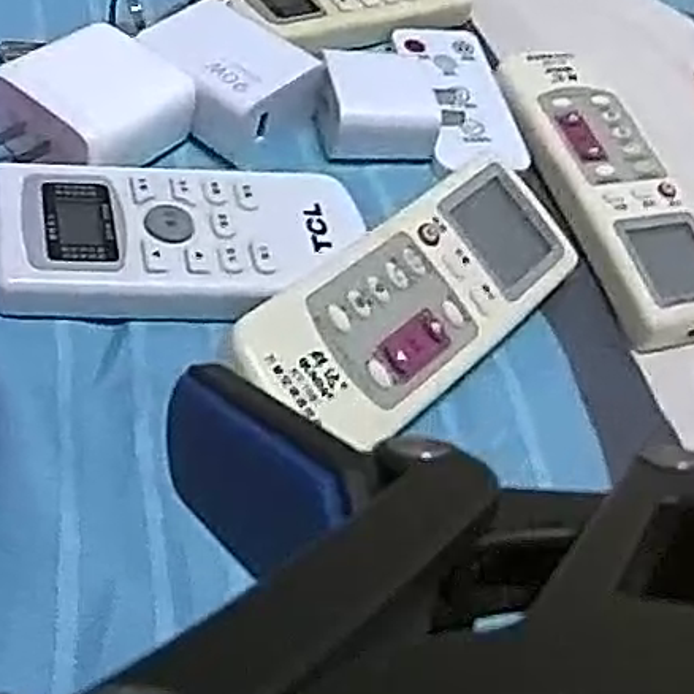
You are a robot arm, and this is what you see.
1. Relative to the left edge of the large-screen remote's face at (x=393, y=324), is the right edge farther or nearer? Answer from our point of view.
Farther.
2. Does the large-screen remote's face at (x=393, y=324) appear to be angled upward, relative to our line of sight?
Yes.
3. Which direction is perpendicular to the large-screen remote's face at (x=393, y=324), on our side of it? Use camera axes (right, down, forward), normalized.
(0.49, -0.45, -0.75)
